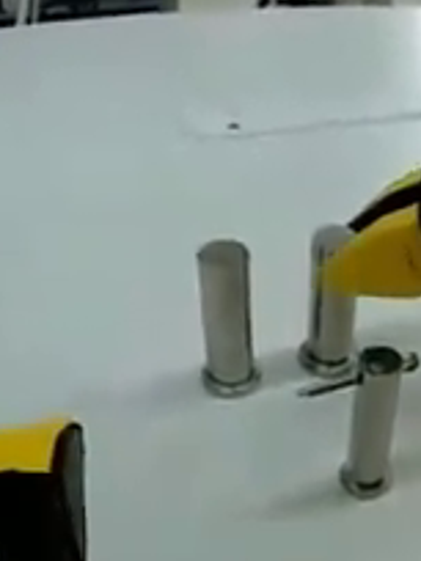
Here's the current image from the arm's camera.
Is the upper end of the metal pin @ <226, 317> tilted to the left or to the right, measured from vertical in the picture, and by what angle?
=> 3° left
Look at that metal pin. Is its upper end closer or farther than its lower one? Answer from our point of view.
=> closer
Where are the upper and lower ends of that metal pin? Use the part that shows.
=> <223, 240> and <231, 395>
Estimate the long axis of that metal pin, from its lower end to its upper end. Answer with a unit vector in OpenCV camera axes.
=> (-0.04, -0.82, -0.57)
